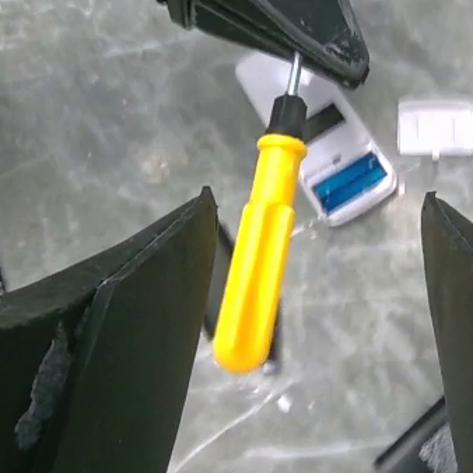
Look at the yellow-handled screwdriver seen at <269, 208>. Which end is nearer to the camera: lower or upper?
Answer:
the lower end
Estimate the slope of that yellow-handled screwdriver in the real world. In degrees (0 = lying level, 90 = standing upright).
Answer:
0°
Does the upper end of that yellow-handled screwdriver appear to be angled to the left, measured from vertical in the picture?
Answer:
no
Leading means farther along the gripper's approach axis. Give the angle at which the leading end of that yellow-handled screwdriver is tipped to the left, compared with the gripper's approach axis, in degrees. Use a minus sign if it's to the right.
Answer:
-8
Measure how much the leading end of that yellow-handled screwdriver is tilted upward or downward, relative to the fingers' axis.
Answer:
19° upward
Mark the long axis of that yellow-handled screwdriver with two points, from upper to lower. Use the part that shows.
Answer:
<299, 54> and <238, 373>
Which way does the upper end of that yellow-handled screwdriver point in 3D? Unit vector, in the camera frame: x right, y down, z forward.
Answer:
(0.19, -0.97, 0.17)
